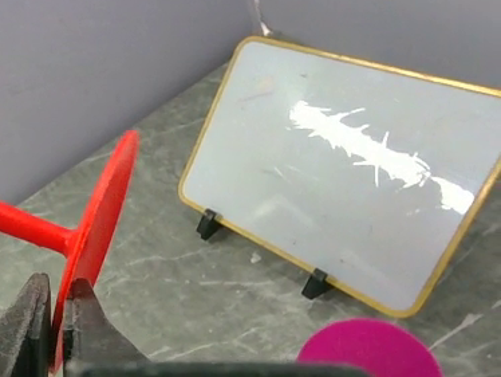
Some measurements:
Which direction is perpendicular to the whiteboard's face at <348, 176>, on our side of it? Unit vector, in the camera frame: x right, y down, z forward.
[-0.49, -0.14, -0.86]
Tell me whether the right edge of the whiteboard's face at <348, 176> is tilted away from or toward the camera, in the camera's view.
toward
